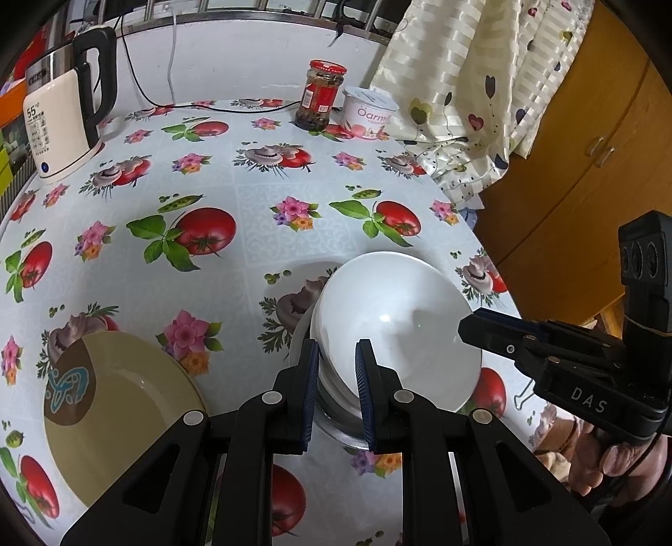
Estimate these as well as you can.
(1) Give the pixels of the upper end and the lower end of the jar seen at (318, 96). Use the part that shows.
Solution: (330, 61) and (308, 131)
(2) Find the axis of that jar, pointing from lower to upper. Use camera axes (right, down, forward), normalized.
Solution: x=0.29, y=-0.54, z=-0.79
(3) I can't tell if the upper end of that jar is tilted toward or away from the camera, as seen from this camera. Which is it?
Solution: toward the camera
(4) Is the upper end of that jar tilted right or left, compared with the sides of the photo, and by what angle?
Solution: right by 17°
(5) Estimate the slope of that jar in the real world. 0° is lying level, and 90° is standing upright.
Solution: 89°
